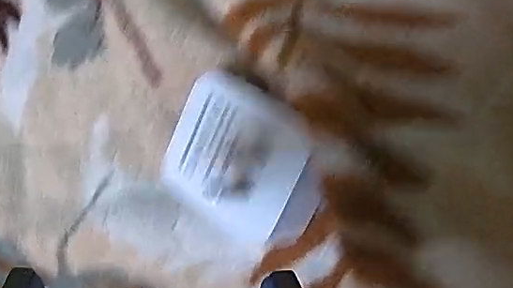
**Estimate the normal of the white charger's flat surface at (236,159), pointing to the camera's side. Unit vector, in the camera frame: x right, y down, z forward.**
(-0.57, -0.04, -0.82)

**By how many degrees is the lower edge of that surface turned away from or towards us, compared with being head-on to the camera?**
Towards by 2 degrees.

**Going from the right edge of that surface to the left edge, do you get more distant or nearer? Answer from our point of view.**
More distant.

